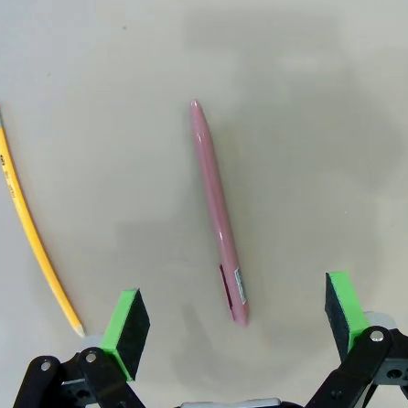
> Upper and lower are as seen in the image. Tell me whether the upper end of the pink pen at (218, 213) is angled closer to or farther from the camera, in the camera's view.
Closer
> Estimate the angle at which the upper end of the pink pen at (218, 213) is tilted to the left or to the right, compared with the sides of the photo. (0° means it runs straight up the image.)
12° left
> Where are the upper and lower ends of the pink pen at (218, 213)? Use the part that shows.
(195, 99) and (243, 326)
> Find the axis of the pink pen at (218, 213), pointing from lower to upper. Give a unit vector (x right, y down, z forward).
x=-0.21, y=-0.93, z=-0.30
